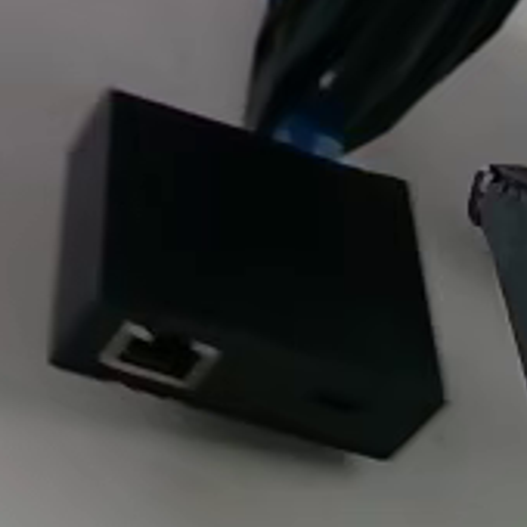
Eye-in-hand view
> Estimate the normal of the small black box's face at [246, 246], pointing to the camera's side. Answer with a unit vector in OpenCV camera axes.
x=0.39, y=-0.52, z=-0.76
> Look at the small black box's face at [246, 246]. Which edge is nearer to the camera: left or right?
Left.
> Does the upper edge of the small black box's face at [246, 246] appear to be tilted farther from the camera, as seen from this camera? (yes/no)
Yes.
